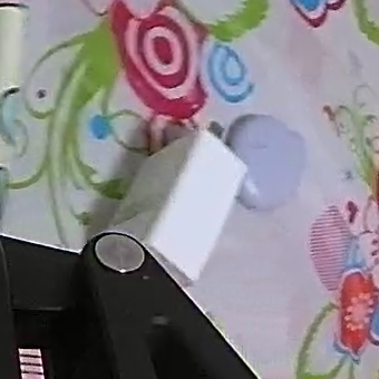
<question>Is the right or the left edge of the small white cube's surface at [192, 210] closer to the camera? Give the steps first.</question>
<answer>Normal (right, down, forward): [0.64, -0.22, -0.74]
Result: Left</answer>
